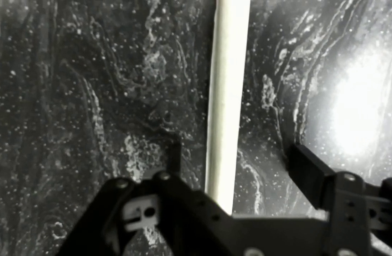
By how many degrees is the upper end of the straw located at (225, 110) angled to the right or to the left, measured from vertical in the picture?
To the right by 4 deg.
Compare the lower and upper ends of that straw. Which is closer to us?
The upper end.
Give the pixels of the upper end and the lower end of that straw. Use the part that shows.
(233, 0) and (217, 213)
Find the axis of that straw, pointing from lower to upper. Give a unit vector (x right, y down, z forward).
[0.03, -0.94, -0.35]
